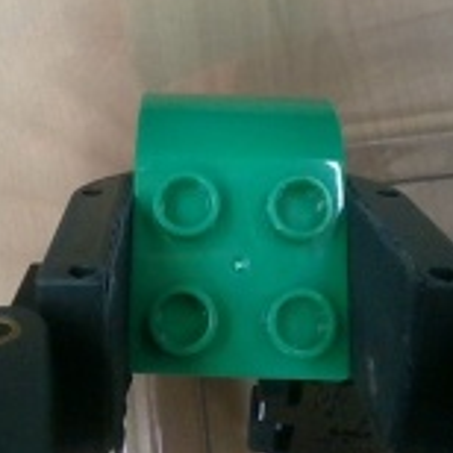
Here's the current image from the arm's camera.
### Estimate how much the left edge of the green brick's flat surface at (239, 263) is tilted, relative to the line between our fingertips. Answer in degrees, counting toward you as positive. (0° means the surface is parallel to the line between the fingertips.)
-2

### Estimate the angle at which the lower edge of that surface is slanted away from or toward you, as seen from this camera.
6 degrees away from me

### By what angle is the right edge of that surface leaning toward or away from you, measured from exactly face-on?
4 degrees away from me

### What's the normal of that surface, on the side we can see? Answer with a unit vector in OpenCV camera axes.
(0.06, 0.04, -1.00)

